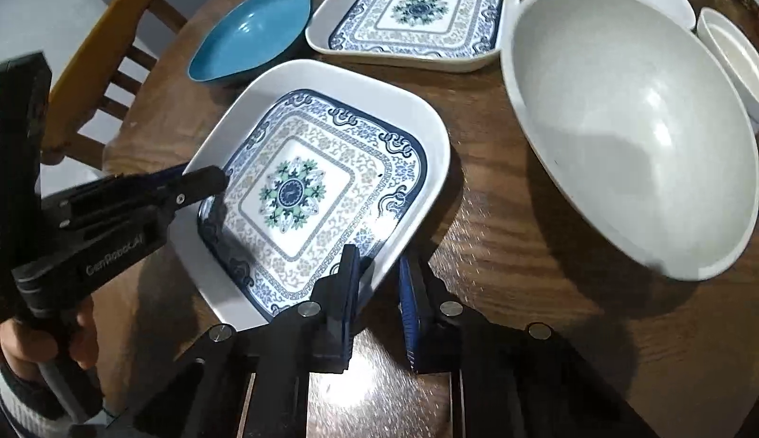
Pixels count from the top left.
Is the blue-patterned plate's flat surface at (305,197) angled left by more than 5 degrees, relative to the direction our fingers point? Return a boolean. true
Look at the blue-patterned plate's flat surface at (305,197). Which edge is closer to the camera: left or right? the right edge
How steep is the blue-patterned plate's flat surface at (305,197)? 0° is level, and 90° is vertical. 1 degree
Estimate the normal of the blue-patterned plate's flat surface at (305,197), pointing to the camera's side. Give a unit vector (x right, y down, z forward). x=-0.26, y=-0.25, z=-0.93
